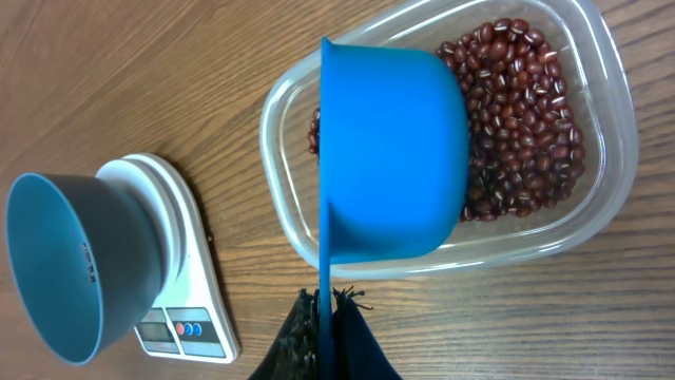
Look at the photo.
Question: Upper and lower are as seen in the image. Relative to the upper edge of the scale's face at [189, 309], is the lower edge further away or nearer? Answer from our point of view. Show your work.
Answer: Normal (right, down, forward): x=-0.46, y=0.23, z=-0.86
Result: Further away

